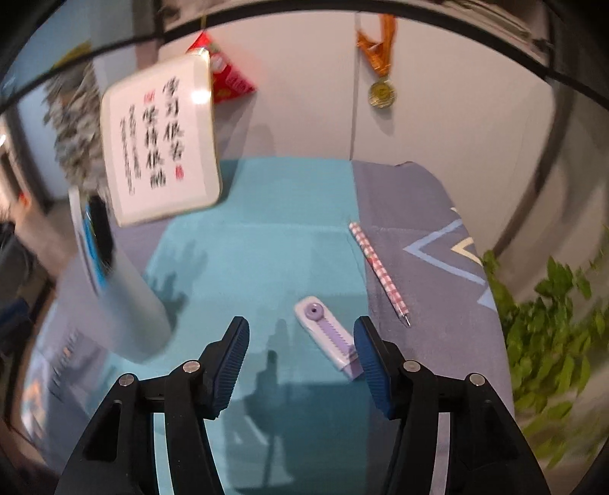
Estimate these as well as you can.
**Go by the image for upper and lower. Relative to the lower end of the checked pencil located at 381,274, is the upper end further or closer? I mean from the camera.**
Further

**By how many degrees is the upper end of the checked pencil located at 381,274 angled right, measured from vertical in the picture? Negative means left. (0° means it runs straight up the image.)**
-29

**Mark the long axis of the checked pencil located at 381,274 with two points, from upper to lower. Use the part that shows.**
351,222 and 410,327

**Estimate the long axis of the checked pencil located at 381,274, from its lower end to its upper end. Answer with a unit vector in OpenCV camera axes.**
(-0.29, -0.72, 0.63)

